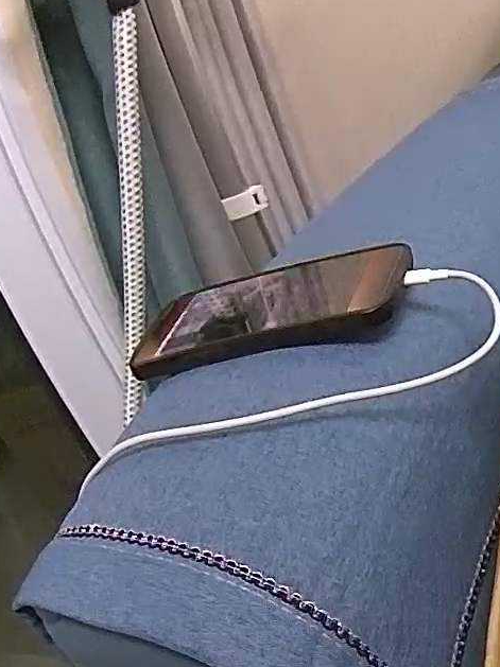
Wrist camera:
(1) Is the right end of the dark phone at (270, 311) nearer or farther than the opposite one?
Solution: nearer
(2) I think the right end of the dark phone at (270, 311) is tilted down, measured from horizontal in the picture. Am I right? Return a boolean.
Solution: false
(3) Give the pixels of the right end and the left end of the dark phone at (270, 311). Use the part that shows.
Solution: (416, 277) and (127, 355)
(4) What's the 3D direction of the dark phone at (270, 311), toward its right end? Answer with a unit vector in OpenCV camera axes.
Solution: [0.89, -0.20, -0.41]
